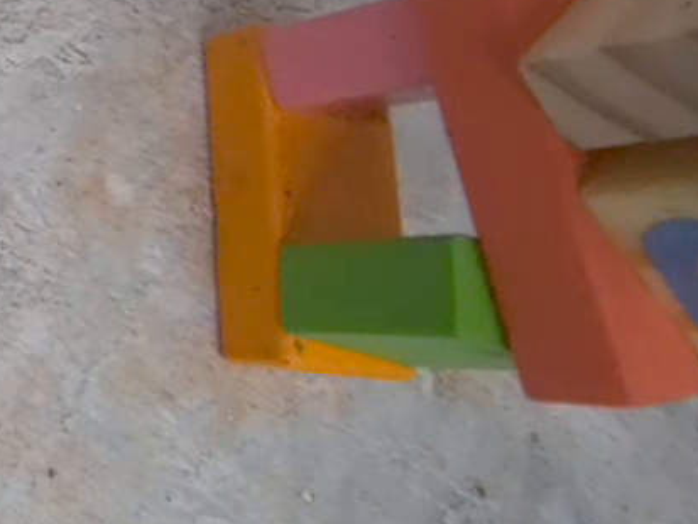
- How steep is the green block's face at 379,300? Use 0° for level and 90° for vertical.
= 90 deg
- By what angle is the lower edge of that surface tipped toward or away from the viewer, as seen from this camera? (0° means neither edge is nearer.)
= 7 deg toward
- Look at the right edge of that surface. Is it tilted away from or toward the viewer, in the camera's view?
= toward
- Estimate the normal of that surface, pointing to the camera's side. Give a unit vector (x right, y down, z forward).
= (-0.66, -0.11, -0.75)
